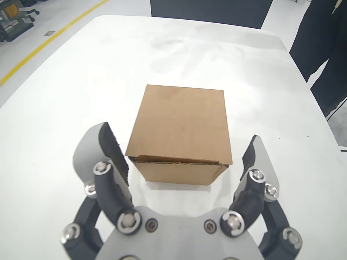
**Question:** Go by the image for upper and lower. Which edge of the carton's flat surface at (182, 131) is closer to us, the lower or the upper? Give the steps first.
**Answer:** Normal (right, down, forward): [0.00, -0.52, -0.85]
Result: Lower.

